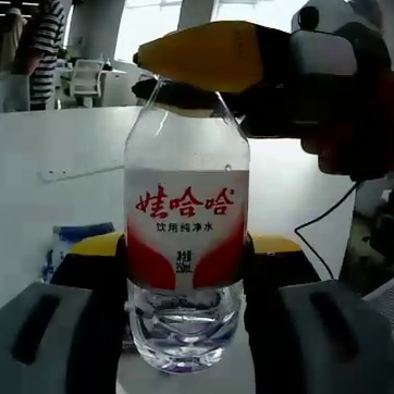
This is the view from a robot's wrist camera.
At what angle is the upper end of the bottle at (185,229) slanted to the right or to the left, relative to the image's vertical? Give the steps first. Ends: upper (189,80); lower (180,373)
Result: To the right by 2°
